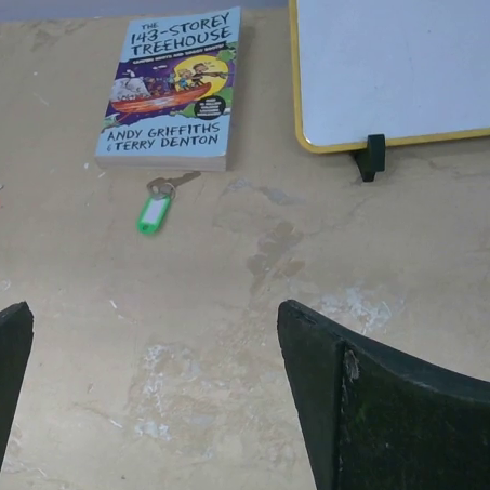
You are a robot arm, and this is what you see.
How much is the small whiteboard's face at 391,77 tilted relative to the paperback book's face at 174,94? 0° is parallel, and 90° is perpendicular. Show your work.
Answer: Normal (right, down, forward): (0.08, 0.13, -0.99)
Other normal: (-0.02, -0.44, -0.90)
Result: 34°
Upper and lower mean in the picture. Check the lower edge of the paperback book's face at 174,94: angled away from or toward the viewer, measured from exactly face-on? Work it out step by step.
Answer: Normal (right, down, forward): (-0.02, -0.44, -0.90)
Result: toward the viewer
